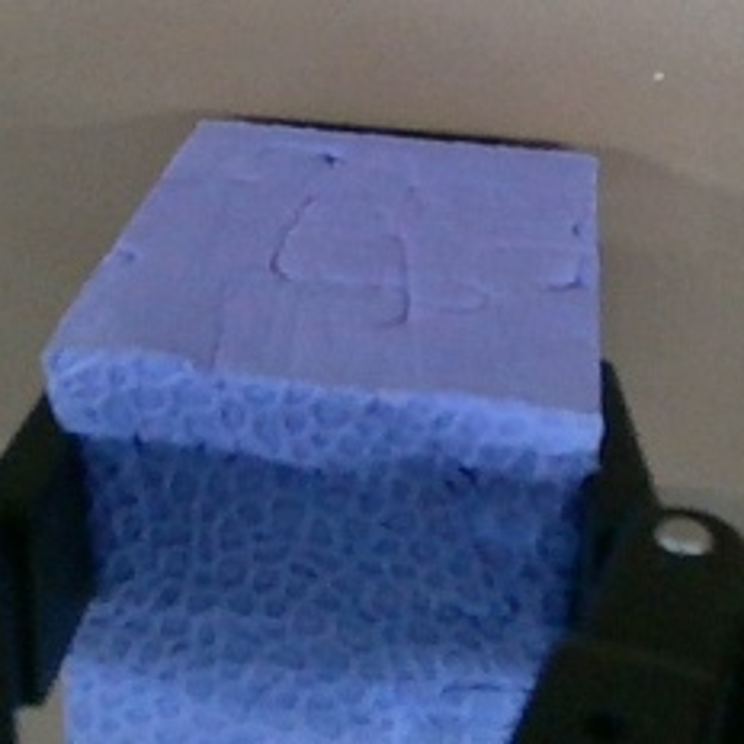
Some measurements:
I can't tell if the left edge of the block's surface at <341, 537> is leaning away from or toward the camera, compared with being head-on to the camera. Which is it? away
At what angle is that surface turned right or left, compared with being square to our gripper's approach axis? left by 4°
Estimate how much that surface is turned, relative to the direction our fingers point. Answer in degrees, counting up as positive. -10
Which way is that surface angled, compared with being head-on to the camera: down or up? down
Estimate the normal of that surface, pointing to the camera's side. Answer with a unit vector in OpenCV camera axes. (-0.10, 0.53, -0.84)
